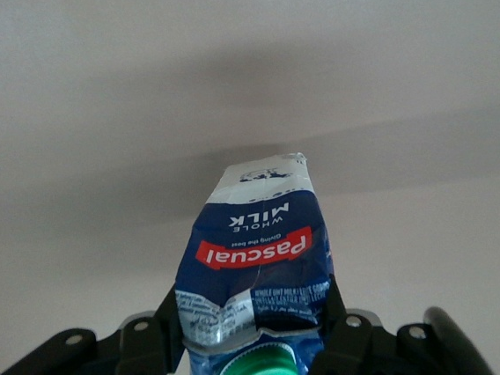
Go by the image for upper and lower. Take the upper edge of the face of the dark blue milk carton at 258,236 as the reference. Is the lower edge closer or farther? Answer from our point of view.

closer

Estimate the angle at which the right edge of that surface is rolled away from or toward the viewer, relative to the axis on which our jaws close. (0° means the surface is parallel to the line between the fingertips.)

toward by 9 degrees

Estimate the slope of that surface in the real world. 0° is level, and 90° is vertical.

82 degrees

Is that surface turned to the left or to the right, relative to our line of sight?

left

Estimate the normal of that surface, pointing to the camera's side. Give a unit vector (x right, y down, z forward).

x=-0.19, y=-0.93, z=-0.33

